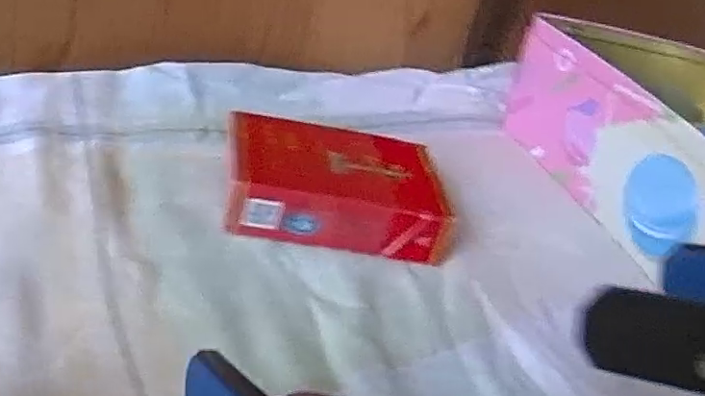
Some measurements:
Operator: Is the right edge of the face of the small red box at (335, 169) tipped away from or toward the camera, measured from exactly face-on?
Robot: away
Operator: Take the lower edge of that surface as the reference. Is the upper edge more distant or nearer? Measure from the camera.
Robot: more distant
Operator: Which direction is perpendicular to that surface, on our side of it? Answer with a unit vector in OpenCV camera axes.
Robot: [0.29, -0.80, -0.53]
